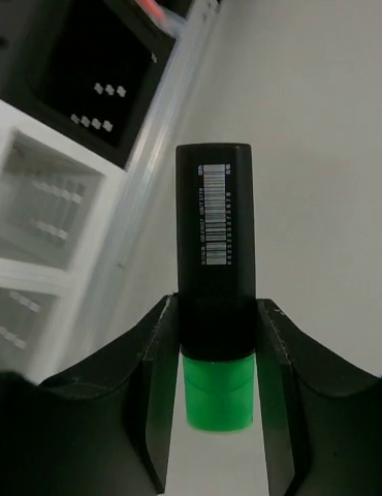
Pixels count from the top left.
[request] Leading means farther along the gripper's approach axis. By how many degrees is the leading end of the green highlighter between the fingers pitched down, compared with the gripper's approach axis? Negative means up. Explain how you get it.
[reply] Ends: upper (209, 144); lower (224, 431)
Axis, lower to upper (right, down, forward): (-0.06, -0.98, -0.20)
Fingers: (0.05, -0.76, 0.65)
Result: -53
